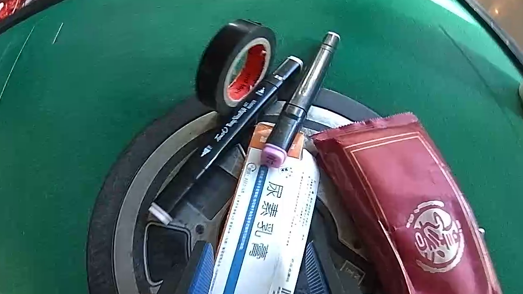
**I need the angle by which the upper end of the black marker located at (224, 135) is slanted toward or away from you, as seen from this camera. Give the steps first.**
Ends: upper (298, 58); lower (154, 217)
Axis, lower to upper (right, down, forward): [0.59, -0.71, 0.39]
Result: 23 deg away from me

